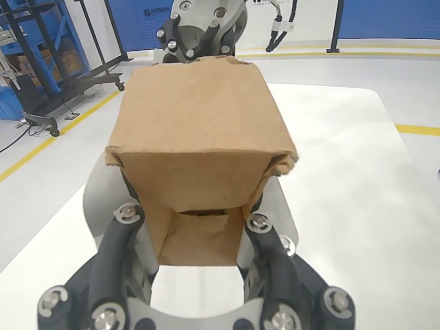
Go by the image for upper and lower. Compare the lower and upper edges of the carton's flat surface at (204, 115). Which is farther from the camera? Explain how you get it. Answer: Normal (right, down, forward): [0.06, -0.66, -0.75]
Result: Upper
